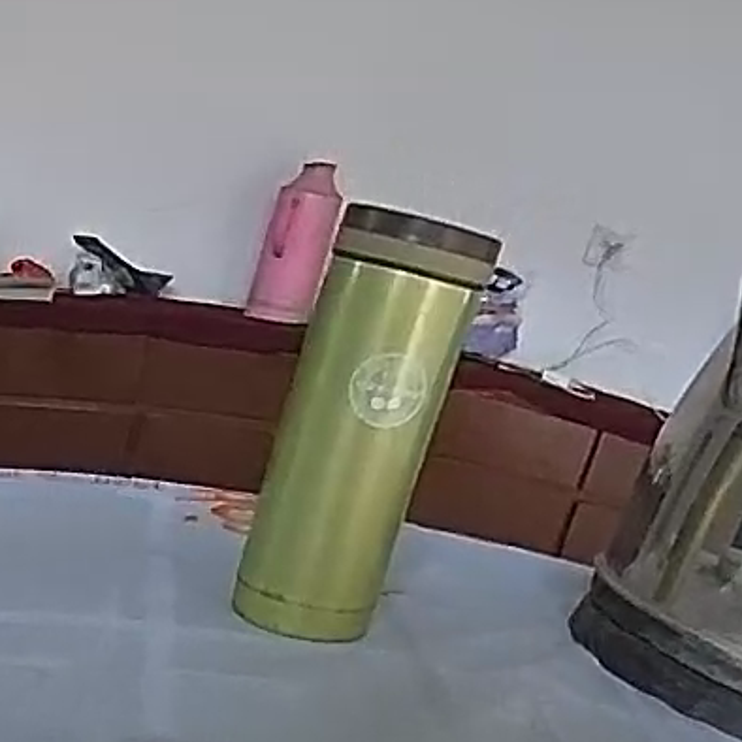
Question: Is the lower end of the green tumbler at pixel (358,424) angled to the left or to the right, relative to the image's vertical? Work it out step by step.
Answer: Ends: lower (296,637); upper (426,218)
Result: left

